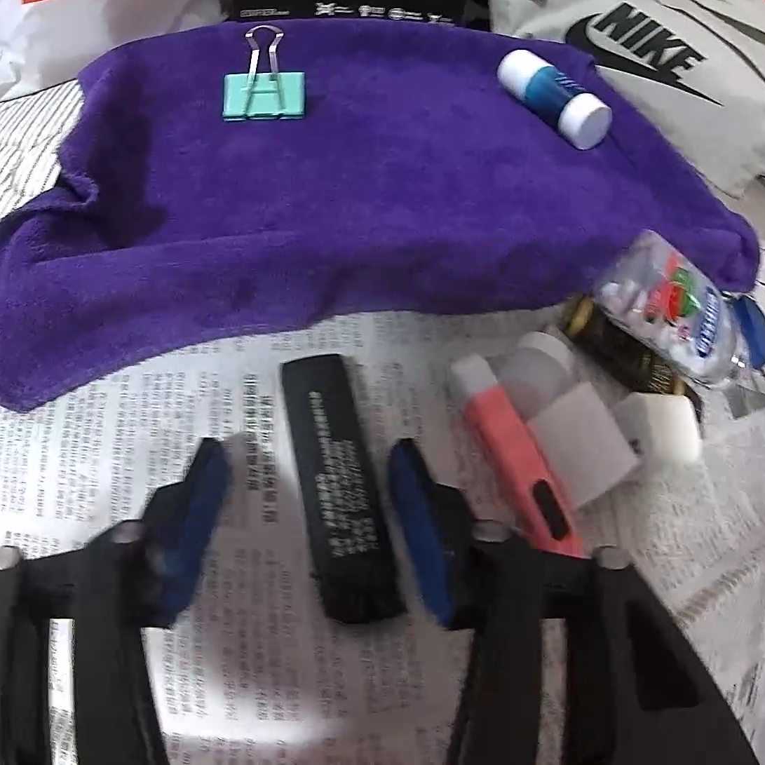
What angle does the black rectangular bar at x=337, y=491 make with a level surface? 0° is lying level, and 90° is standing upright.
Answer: 2°
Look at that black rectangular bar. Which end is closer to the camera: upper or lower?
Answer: Lower
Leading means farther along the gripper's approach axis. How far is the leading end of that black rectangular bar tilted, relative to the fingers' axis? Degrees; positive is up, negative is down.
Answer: 42
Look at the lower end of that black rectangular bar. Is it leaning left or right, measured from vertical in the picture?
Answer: Right
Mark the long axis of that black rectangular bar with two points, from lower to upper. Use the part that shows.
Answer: x=367, y=624 and x=308, y=356
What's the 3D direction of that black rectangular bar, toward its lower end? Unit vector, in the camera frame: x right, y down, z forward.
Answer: (0.27, 0.88, -0.40)
